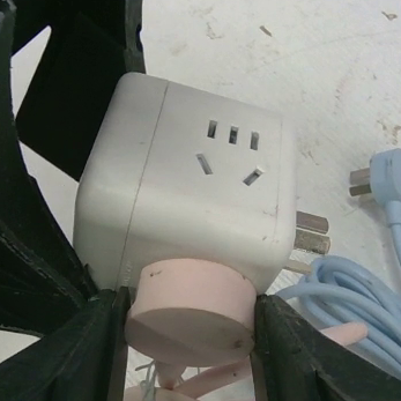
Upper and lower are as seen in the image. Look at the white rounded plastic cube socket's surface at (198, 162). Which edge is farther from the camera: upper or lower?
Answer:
The upper edge
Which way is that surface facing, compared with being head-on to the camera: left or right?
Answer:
Right
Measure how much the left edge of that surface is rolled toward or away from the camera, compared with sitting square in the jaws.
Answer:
11 degrees toward the camera
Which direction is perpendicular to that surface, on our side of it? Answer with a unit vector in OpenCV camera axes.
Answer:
[0.20, -0.62, -0.76]
